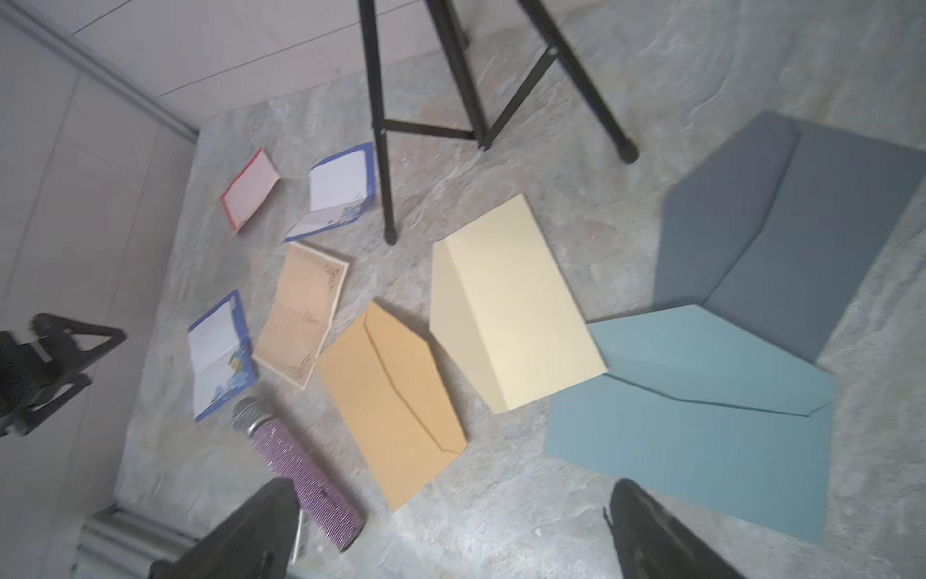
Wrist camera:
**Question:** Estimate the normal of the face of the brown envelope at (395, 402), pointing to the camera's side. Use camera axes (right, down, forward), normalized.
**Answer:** x=-0.31, y=-0.26, z=-0.91

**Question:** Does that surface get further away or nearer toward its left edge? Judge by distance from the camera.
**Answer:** further away

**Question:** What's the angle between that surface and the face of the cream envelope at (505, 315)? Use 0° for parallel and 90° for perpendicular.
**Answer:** 0°

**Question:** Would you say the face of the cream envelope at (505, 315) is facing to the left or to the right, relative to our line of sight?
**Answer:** to the left

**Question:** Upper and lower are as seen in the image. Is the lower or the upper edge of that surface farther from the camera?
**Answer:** the upper edge

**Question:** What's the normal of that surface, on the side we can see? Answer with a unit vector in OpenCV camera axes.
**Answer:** x=-0.32, y=-0.26, z=-0.91

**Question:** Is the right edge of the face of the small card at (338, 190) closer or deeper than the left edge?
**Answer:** closer

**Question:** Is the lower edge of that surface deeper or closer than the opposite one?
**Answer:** closer

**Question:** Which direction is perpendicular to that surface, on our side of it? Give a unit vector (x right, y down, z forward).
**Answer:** x=-0.31, y=-0.25, z=-0.92

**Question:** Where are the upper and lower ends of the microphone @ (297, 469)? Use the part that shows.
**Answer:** (240, 400) and (354, 539)

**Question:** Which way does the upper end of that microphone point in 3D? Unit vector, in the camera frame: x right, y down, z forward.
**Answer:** x=-0.79, y=-0.51, z=0.34

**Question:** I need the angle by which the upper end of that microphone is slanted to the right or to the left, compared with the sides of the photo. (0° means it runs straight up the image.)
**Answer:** 39° to the left

